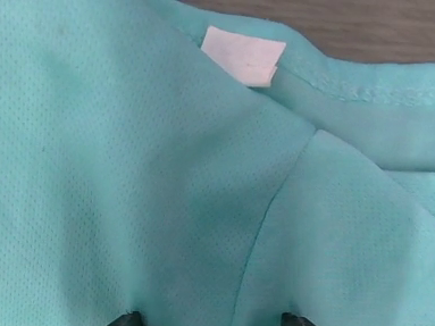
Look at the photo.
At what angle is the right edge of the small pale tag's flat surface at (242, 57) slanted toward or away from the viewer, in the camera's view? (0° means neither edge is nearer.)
Away from the viewer by 5°
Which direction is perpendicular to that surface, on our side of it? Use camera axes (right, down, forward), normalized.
x=0.03, y=-0.04, z=-1.00
